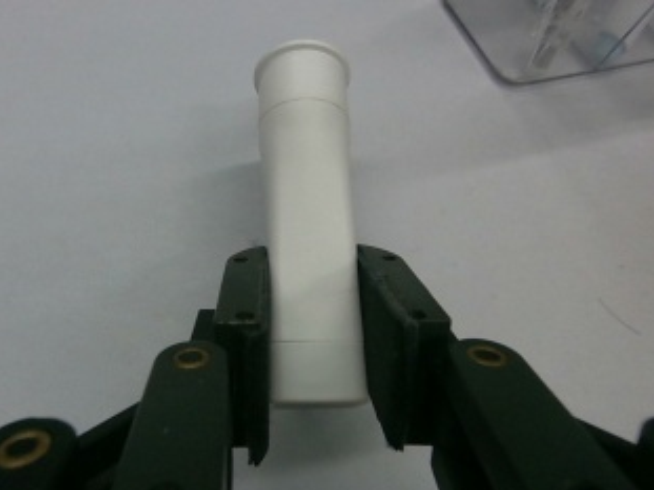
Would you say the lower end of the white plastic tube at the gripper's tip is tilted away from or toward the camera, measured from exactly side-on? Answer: toward
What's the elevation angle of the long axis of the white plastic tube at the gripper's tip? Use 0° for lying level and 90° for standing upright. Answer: 9°
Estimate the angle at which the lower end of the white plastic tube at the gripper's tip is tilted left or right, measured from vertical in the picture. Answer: 5° right
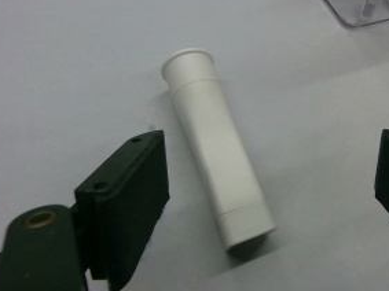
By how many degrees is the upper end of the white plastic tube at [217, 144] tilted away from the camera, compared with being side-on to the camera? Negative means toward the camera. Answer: 25
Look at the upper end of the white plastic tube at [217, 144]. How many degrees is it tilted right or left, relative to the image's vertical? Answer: 20° left
